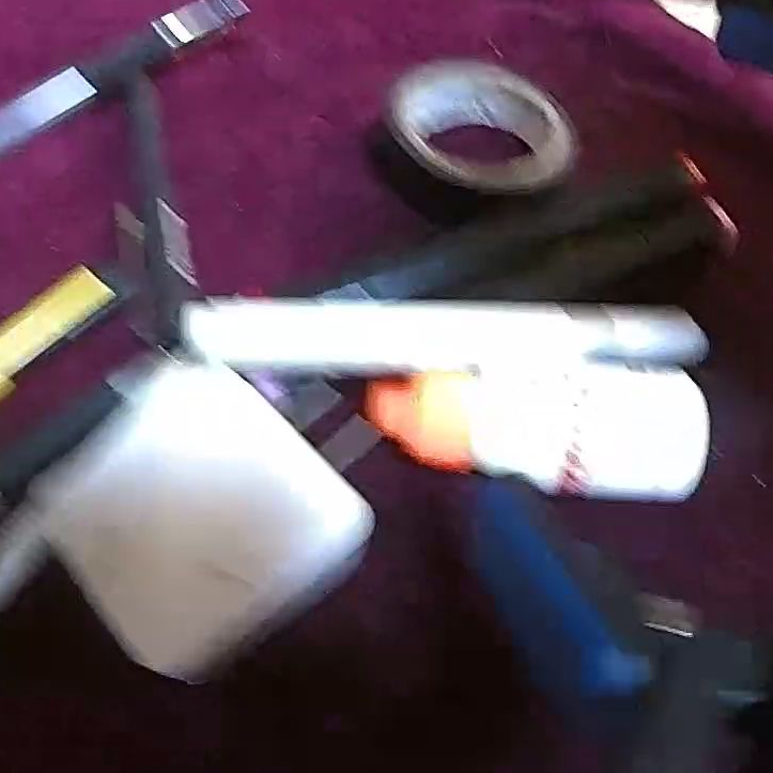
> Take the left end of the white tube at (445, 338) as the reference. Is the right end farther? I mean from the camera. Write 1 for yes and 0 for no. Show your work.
Ends: right (705, 332); left (181, 338)
Axis, left to right (right, down, forward): (0.97, -0.01, 0.22)
Result: 1
